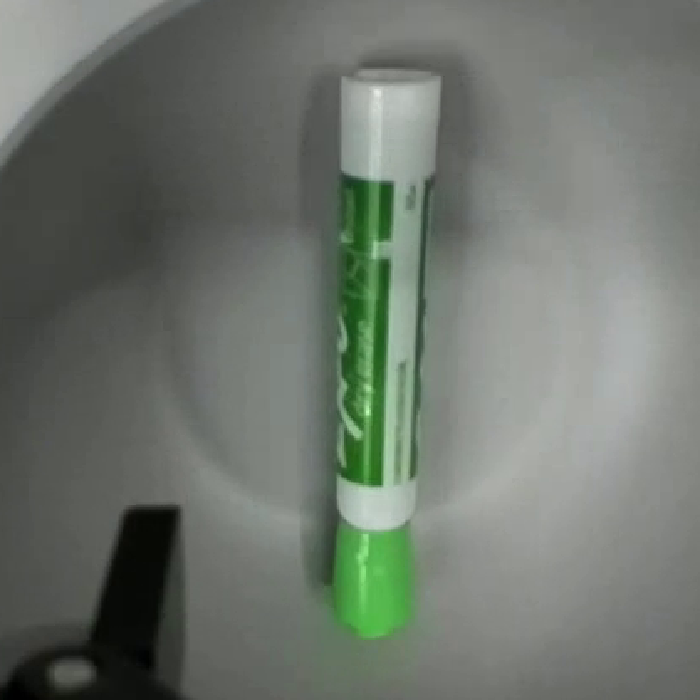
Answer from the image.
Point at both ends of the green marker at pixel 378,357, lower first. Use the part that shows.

370,639 and 386,70

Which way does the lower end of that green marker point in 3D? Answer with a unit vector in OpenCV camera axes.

(-0.01, 0.93, 0.37)

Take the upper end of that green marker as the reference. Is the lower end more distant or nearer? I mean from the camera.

More distant

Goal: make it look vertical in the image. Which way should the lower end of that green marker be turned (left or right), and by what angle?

Turn it right by 2°

